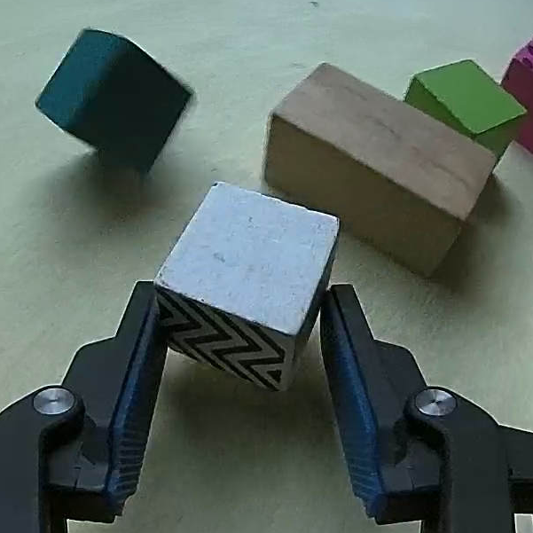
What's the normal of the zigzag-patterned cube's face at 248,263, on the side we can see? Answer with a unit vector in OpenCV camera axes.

x=0.07, y=-0.54, z=-0.84

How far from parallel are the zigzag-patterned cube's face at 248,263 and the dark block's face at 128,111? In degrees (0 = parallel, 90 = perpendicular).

77 degrees.

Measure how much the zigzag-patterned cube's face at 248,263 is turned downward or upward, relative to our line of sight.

Up by 33 degrees.

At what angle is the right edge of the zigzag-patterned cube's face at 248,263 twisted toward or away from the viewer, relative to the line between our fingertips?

Away by 1 degree.

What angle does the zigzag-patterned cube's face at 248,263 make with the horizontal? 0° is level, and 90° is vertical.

4 degrees.

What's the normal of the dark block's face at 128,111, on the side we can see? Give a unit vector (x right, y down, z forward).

x=0.71, y=0.48, z=-0.52

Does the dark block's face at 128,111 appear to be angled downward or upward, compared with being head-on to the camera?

Down.

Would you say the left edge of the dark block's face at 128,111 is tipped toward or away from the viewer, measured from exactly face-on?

Toward.

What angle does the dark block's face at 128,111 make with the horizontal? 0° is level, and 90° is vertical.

74 degrees.

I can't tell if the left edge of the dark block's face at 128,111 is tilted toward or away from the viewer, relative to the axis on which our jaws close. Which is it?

Toward.

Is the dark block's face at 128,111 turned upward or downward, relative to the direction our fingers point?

Down.

